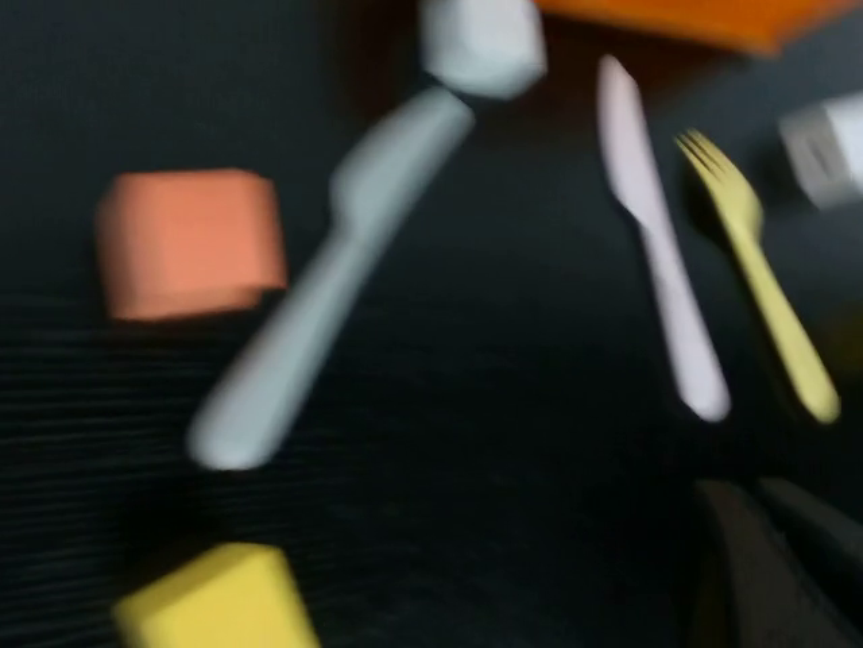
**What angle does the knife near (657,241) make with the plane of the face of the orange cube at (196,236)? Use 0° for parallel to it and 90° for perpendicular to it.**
2°.

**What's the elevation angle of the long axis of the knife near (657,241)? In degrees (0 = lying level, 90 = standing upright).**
1°.

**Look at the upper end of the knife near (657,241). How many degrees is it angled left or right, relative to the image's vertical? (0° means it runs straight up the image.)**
18° left.

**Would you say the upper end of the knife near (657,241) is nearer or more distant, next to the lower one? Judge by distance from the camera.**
More distant.

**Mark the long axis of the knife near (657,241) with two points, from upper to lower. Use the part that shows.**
(600,59) and (714,421)

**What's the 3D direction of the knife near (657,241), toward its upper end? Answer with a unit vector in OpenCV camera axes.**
(-0.26, -0.95, 0.14)

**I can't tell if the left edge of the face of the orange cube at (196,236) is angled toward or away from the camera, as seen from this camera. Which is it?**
Toward.

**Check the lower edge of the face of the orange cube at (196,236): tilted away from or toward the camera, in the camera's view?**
Toward.

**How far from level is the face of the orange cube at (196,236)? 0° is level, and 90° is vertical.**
1°.

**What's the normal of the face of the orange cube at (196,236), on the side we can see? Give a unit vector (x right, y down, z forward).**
(0.49, -0.23, -0.84)

